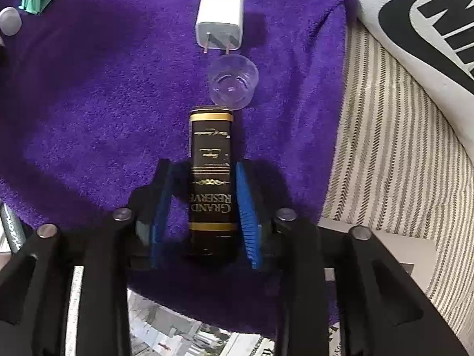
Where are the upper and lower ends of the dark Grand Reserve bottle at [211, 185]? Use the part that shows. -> [208, 106] and [214, 264]
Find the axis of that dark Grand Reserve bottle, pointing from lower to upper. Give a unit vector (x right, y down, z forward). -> (-0.06, -0.99, 0.11)
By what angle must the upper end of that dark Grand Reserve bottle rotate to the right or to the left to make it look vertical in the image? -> Turn it 2° to the right
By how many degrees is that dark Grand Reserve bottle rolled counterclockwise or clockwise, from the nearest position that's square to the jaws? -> 2° counterclockwise
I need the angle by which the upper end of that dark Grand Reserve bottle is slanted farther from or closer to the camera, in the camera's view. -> 6° farther from the camera
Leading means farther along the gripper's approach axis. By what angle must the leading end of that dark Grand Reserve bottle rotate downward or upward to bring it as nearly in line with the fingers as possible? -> Turn it 51° downward
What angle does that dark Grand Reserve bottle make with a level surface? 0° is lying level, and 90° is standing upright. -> 0°
